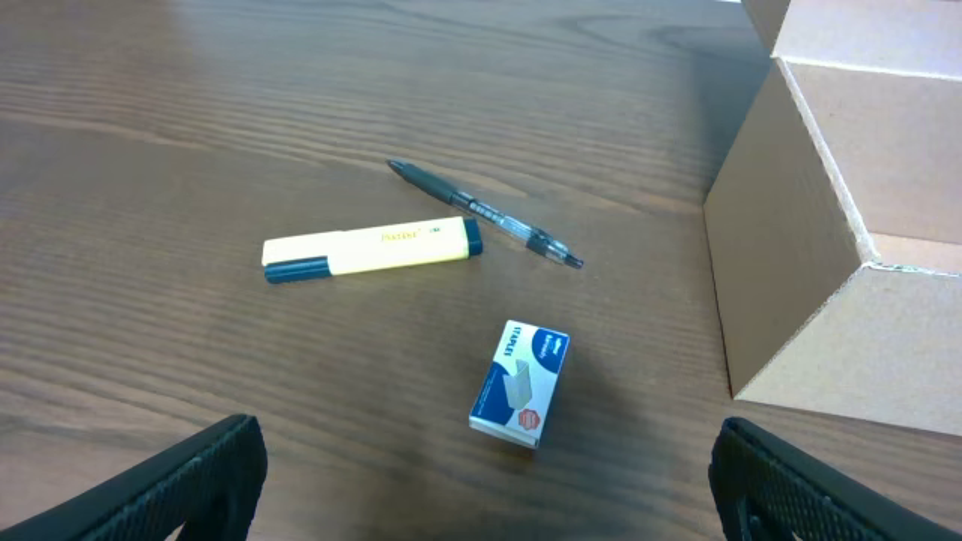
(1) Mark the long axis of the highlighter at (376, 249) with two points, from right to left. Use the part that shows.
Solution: (481, 235) and (262, 264)
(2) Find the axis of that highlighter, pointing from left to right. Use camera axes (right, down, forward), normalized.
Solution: x=0.98, y=-0.14, z=0.15
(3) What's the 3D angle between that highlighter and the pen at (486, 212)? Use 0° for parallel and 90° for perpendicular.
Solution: 48°
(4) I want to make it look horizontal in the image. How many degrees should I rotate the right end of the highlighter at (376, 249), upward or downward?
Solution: turn it 7° downward
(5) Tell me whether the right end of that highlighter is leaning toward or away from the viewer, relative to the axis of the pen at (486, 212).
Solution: away from the viewer
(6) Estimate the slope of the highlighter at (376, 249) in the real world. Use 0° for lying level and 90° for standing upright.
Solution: 1°
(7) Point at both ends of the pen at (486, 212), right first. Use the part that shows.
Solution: (582, 264) and (387, 160)
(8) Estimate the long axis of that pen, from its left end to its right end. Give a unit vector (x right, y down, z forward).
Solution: x=0.80, y=0.47, z=-0.36
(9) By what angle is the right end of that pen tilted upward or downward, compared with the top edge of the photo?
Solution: 28° downward
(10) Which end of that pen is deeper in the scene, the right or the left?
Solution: the left end
